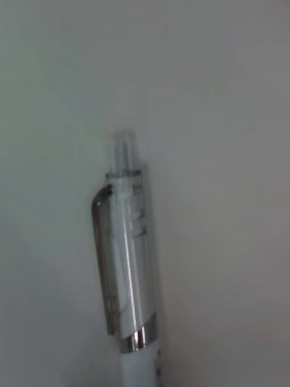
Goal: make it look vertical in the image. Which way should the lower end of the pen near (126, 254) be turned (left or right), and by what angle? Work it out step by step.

Ends: lower (136, 386); upper (117, 132)
Result: Turn it 4 degrees left.

